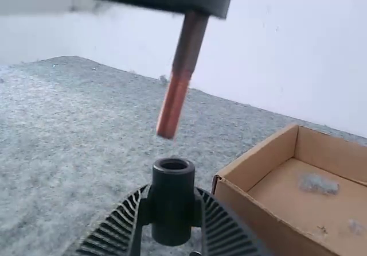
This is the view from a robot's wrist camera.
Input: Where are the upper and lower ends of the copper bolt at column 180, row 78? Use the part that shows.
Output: column 197, row 12 and column 164, row 138
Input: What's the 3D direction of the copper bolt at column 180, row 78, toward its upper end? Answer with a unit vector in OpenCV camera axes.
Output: (0.27, -0.93, -0.27)
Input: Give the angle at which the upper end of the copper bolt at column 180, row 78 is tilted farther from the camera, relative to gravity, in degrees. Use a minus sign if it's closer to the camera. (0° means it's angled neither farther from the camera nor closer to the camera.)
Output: 9
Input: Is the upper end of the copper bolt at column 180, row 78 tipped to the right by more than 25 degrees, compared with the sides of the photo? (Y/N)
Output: N
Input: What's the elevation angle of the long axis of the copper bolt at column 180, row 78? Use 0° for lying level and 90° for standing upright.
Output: 75 degrees.
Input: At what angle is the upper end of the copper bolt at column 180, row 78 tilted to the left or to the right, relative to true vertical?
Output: To the right by 12 degrees.
